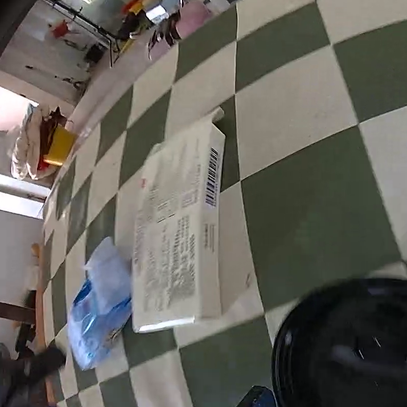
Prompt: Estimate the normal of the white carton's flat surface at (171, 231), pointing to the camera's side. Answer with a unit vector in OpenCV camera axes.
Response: [-0.68, -0.32, -0.66]

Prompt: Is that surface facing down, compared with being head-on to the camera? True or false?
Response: False.

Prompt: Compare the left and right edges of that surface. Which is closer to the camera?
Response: The right edge.

